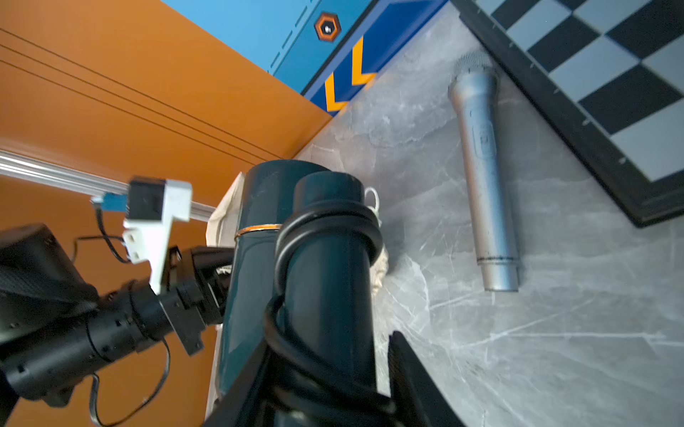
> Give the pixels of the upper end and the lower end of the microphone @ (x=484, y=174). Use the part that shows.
(x=466, y=53) and (x=501, y=291)
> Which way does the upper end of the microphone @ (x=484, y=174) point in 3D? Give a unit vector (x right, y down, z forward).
x=0.02, y=-0.97, z=0.26
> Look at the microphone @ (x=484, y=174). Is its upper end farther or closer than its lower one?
farther
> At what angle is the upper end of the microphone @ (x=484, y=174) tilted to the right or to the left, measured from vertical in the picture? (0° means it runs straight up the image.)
to the left by 8 deg
